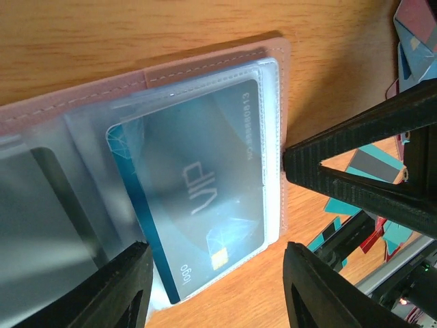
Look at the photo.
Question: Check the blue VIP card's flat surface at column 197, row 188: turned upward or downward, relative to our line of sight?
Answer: Down.

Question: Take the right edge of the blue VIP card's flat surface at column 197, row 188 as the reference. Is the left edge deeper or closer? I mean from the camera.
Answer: Closer.

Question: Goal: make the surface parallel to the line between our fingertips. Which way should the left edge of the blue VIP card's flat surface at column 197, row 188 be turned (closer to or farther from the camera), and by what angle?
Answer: Turn it farther from the camera by 35°.

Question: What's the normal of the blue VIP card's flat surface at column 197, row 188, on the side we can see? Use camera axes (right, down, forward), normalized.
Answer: [0.57, 0.36, -0.74]

